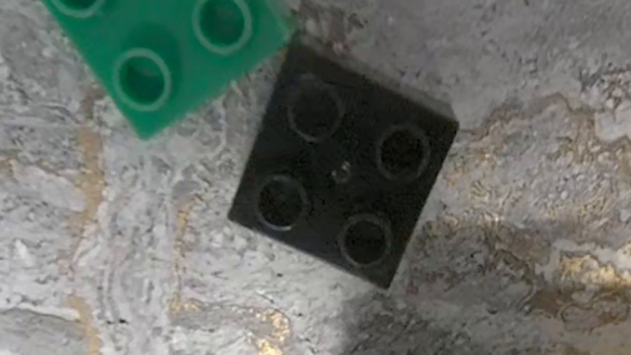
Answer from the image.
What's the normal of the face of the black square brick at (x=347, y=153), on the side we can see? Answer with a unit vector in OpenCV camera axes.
[-0.09, 0.22, -0.97]
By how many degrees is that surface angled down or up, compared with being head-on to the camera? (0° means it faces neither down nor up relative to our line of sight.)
11° down.
